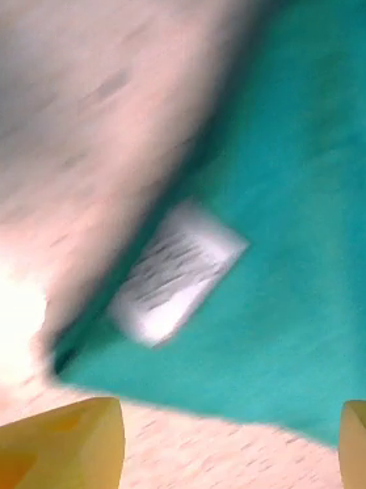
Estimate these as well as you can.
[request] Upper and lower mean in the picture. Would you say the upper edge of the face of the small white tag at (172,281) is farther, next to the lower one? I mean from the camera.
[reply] Nope.
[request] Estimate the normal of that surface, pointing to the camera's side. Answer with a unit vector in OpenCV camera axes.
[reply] (-0.03, 0.21, -0.98)
